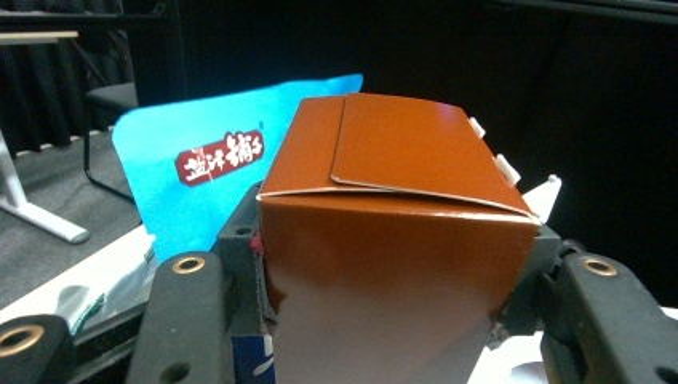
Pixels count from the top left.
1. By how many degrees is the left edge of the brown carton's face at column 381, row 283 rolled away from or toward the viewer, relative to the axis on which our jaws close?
away by 2°
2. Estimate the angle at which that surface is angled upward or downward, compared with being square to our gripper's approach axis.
down by 12°
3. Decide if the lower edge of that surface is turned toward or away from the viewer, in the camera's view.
away
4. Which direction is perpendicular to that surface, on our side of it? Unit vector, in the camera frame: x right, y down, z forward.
x=-0.04, y=0.49, z=-0.87
